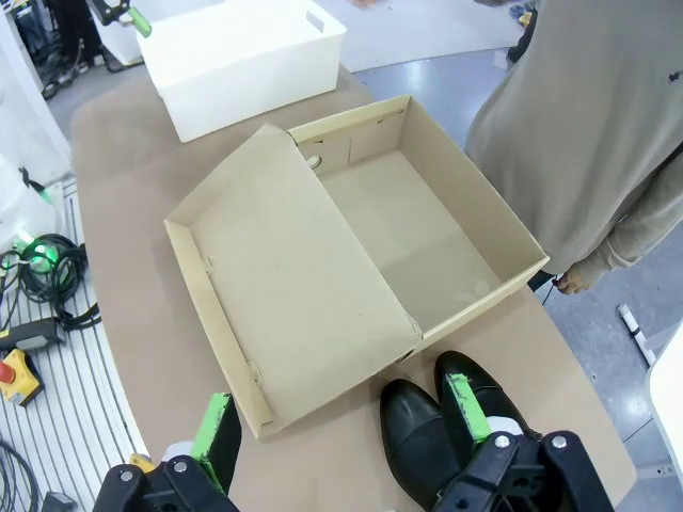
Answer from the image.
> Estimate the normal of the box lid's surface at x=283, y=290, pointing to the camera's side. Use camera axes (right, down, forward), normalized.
x=-0.45, y=-0.16, z=-0.88
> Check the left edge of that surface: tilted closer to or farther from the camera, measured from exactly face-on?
farther
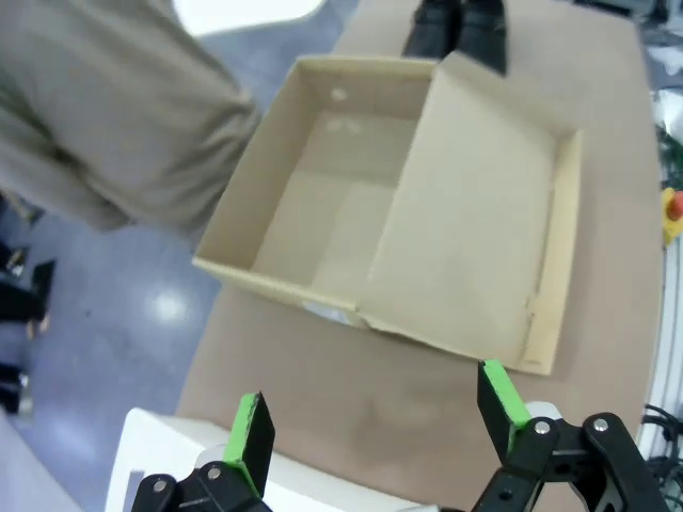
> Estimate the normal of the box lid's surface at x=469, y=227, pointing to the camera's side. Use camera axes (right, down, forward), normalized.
x=0.29, y=-0.16, z=-0.94
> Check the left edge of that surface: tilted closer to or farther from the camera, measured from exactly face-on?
closer
